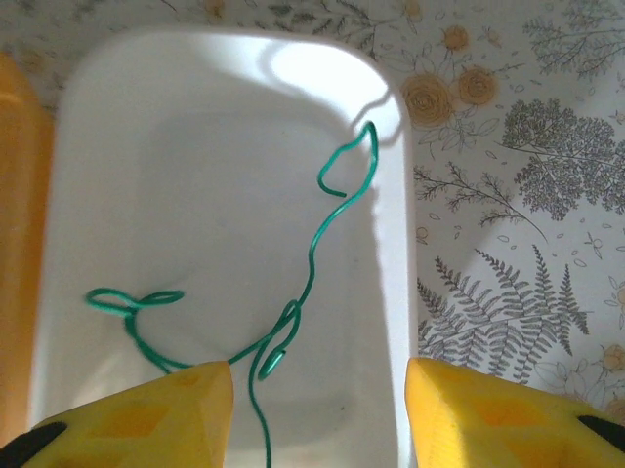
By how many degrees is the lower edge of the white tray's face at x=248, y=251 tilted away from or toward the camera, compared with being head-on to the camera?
toward the camera by 4 degrees
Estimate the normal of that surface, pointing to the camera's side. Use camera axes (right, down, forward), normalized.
(0.13, -0.12, -0.98)
